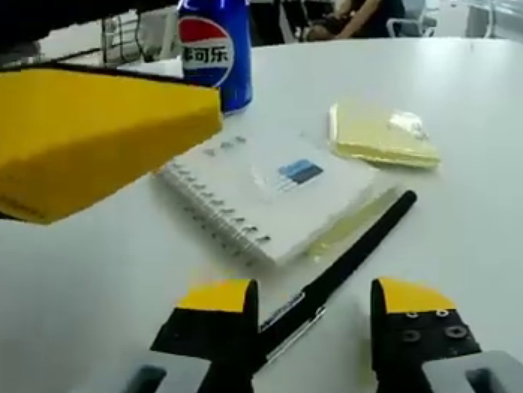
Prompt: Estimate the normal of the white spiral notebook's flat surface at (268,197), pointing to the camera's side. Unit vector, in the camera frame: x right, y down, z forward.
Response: [-0.04, -0.76, -0.65]

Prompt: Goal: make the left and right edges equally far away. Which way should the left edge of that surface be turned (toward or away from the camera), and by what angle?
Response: turn it toward the camera by 3 degrees

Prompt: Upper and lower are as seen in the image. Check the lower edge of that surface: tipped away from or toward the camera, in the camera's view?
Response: toward the camera

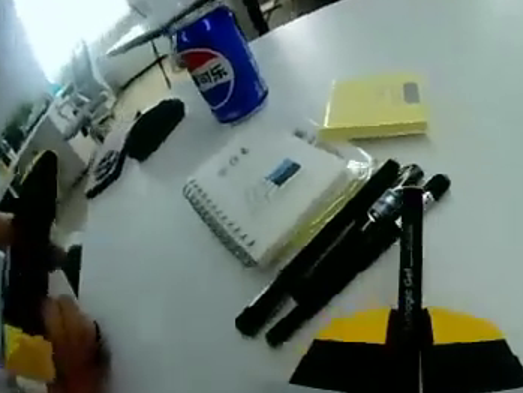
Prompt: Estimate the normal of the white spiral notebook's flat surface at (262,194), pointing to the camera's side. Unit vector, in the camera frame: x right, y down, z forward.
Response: [-0.46, -0.59, -0.66]

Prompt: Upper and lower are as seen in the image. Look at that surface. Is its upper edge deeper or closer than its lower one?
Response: deeper

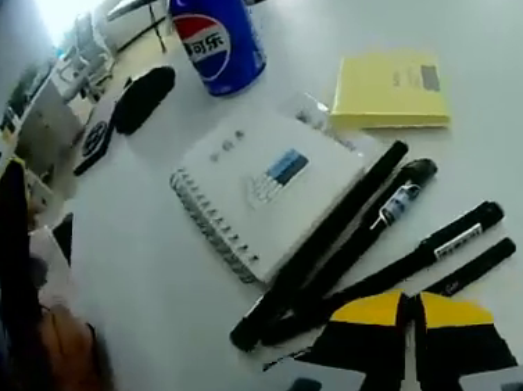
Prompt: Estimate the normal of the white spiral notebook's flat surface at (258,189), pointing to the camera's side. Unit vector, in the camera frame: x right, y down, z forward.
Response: [-0.42, -0.49, -0.76]

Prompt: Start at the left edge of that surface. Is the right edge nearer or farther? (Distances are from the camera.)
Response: nearer

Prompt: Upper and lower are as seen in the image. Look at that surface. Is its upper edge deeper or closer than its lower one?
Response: deeper

